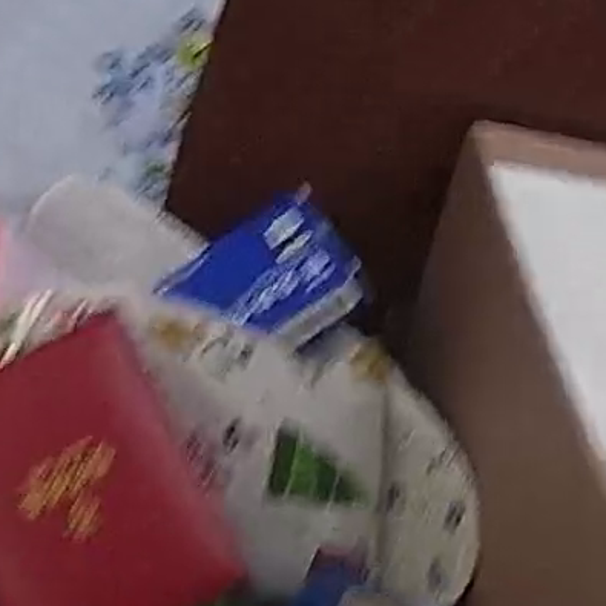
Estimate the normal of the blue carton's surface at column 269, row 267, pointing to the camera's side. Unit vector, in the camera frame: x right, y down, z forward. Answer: (-0.38, -0.59, -0.71)
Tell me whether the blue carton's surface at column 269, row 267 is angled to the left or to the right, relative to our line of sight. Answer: left
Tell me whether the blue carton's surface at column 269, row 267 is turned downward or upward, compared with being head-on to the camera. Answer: up
